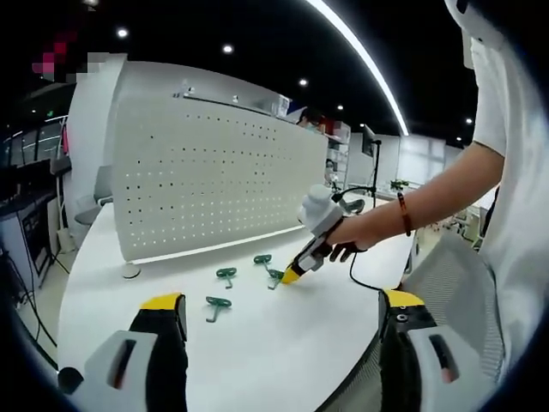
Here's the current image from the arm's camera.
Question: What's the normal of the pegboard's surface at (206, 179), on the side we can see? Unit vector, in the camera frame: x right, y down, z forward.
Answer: (0.66, 0.24, -0.71)

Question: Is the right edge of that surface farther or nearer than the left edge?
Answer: farther

